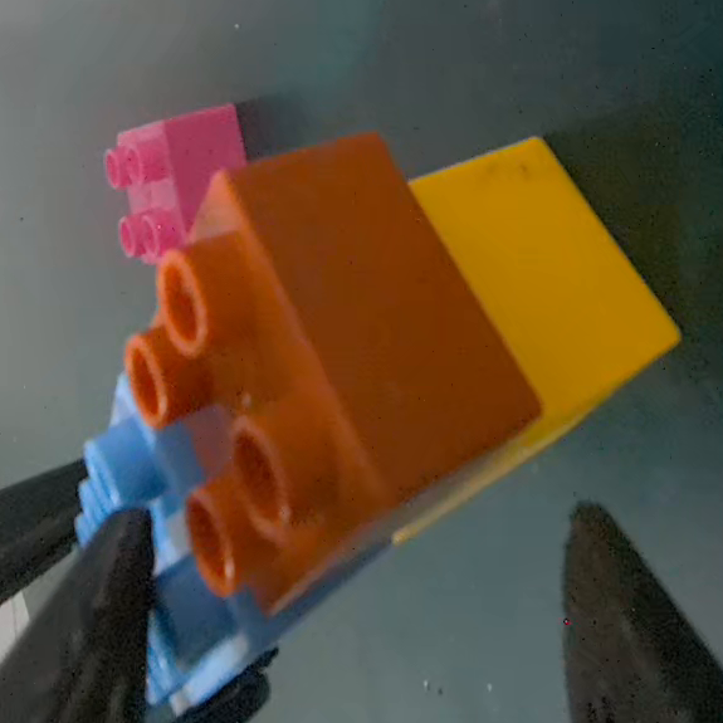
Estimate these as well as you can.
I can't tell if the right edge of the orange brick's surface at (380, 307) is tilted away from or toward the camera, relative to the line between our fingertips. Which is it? Away from the camera.
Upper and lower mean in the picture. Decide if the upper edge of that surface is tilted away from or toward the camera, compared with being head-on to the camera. Away from the camera.
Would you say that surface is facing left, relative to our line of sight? Nope.
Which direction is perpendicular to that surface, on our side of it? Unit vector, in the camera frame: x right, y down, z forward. (0.36, -0.40, -0.84)
